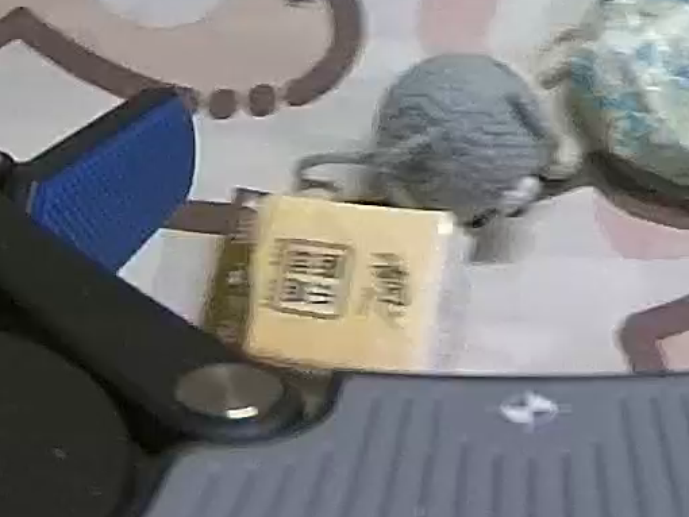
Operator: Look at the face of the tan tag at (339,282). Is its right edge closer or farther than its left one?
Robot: Closer.
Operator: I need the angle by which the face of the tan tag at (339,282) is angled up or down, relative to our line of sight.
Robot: Up by 4°.
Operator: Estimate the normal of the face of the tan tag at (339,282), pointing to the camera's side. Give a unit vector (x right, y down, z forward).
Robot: x=-0.26, y=-0.09, z=-0.96
